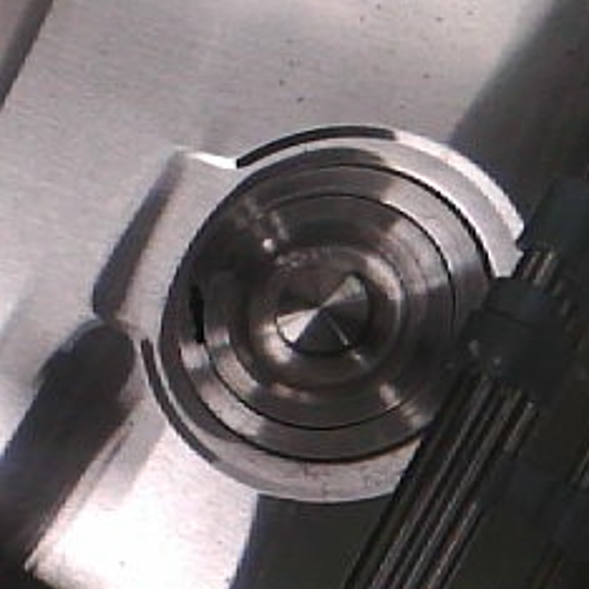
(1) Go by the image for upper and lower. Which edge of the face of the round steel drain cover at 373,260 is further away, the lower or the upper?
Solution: upper
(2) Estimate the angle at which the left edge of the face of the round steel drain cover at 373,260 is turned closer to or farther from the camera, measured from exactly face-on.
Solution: 8 degrees farther
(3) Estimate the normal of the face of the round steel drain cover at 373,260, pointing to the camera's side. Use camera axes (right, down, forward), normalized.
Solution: (-0.19, -0.20, -0.96)
